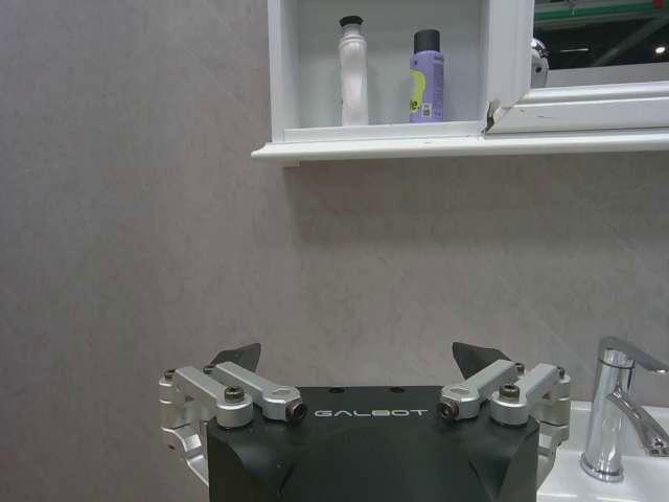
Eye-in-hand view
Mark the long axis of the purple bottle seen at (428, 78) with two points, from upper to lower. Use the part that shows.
(427, 30) and (428, 122)
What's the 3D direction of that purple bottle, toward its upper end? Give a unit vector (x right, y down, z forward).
[-0.02, -1.00, -0.06]
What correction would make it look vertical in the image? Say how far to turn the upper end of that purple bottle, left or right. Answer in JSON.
{"turn": "none", "degrees": 0}
